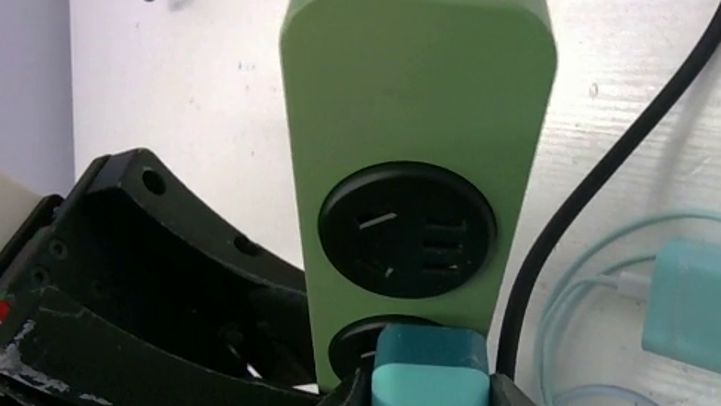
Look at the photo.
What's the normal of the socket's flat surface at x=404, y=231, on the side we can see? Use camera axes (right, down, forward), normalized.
x=-0.09, y=0.64, z=-0.77
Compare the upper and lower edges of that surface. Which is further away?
lower
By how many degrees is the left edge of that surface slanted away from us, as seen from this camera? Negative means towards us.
3
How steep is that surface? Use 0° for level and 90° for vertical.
56°
